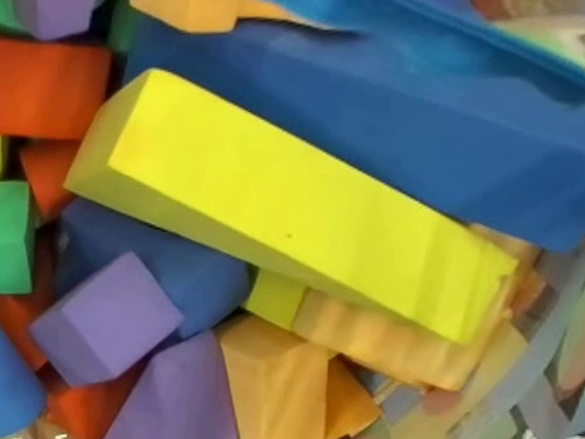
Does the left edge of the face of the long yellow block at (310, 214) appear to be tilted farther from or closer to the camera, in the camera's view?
Closer
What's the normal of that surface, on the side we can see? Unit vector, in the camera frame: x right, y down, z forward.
(0.39, -0.03, -0.92)
